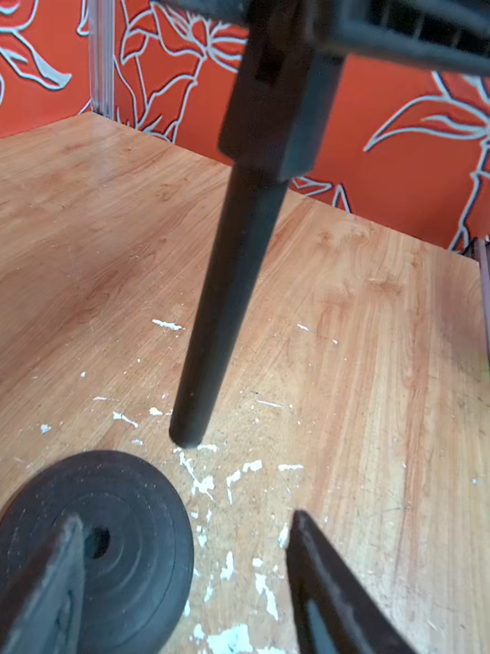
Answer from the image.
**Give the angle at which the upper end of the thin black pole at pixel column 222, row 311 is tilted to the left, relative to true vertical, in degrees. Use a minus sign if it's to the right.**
-1

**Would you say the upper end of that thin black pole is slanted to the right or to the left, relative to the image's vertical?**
Right.

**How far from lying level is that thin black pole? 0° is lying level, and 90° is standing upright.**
81 degrees.

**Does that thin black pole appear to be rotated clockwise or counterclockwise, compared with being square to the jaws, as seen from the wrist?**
CW.

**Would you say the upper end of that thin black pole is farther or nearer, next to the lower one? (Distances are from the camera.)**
Nearer.

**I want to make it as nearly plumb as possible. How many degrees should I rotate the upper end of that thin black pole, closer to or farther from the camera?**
Turn it closer to the camera by 9 degrees.

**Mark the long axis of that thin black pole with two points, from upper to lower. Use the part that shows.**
column 263, row 170 and column 183, row 447

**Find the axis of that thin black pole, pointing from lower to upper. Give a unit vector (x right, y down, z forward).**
x=0.28, y=-0.79, z=-0.54

